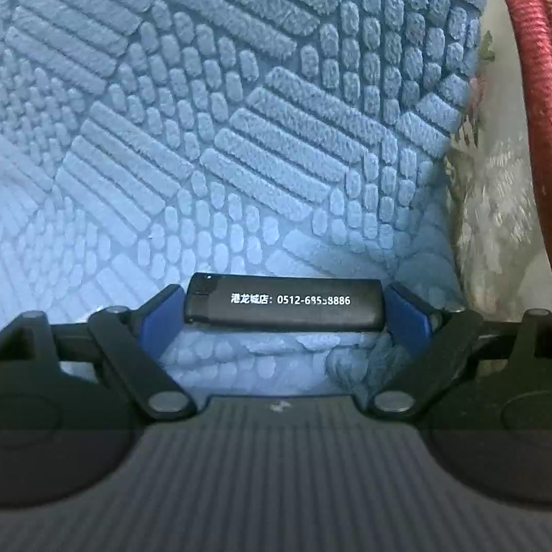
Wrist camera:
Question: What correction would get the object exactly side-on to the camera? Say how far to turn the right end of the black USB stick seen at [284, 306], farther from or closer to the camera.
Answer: Turn it farther from the camera by 1°.

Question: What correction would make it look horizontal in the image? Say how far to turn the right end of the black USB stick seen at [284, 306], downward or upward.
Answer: Turn it up by 3°.

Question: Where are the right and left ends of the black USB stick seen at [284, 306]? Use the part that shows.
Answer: [384, 309] and [185, 297]

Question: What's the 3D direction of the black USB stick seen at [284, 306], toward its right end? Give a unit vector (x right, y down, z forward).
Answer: x=1.00, y=0.06, z=-0.04

